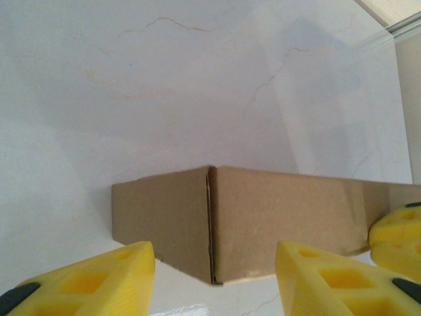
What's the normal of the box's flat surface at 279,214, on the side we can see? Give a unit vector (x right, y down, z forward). [0.58, -0.14, -0.80]
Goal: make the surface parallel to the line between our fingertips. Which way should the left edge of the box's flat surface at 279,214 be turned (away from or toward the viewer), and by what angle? Turn it 36° away from the viewer.
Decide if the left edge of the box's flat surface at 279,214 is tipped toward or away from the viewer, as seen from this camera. Toward.
